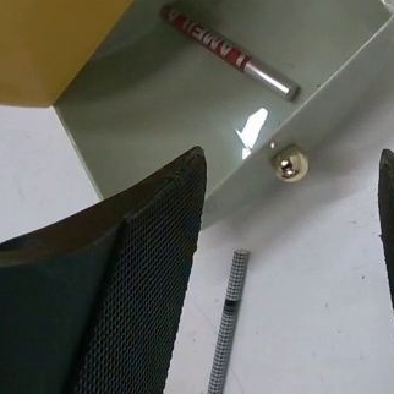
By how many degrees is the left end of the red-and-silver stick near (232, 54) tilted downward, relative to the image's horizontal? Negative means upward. -32
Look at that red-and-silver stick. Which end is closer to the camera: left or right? right
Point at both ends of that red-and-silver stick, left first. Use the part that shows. (163, 10) and (298, 95)
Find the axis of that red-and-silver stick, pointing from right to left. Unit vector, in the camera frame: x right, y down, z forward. (-0.69, -0.57, 0.45)
